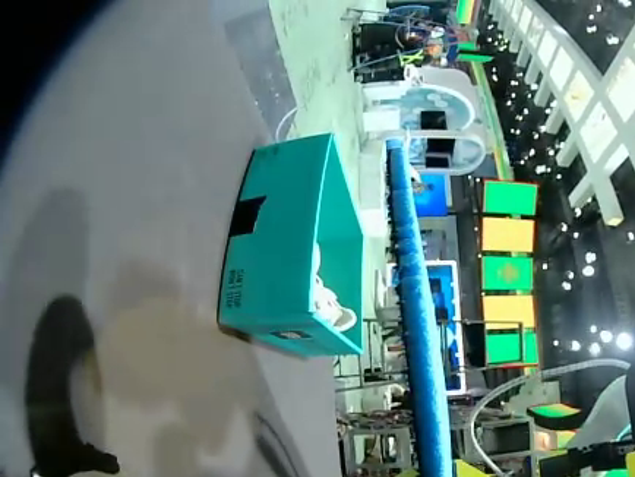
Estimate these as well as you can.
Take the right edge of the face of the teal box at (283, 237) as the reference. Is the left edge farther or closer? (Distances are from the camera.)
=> farther
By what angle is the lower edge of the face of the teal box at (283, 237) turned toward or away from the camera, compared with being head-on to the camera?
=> toward by 29°
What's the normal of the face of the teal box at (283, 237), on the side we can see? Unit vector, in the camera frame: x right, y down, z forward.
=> [-0.31, -0.45, -0.84]
